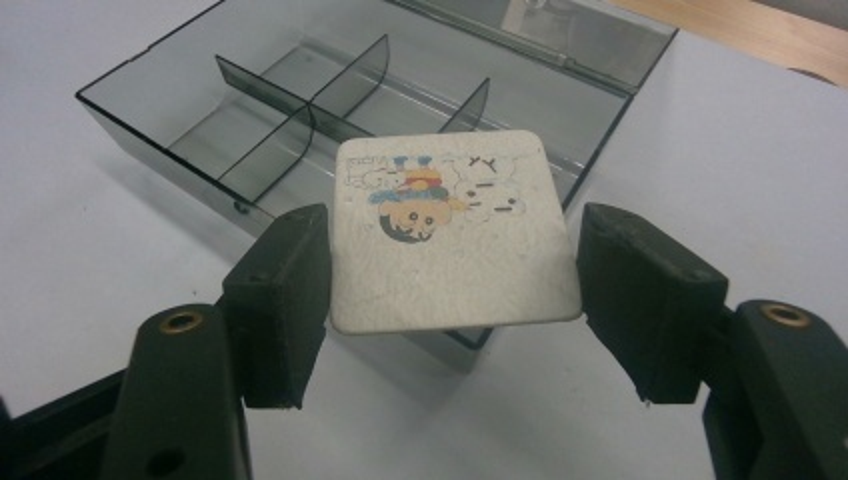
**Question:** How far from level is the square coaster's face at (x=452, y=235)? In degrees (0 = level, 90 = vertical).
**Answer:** 3°

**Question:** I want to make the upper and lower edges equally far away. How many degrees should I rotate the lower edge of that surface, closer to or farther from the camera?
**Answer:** Turn it 28° farther from the camera

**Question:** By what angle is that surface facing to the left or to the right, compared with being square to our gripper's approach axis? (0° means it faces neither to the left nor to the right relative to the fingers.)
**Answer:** 1° right

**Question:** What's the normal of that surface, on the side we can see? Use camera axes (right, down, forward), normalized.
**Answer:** [0.02, -0.45, -0.89]

